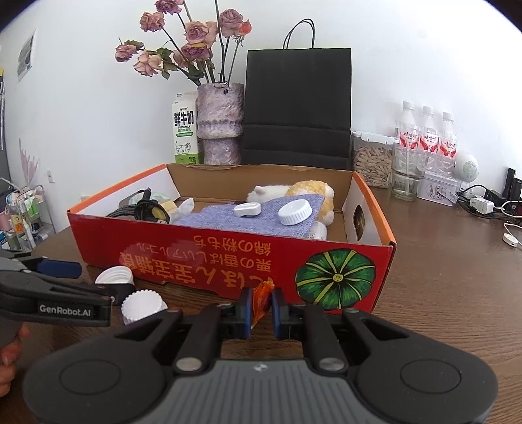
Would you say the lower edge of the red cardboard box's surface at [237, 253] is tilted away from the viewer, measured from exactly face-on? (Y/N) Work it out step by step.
Normal (right, down, forward): [-0.22, 0.41, -0.88]
Result: Y
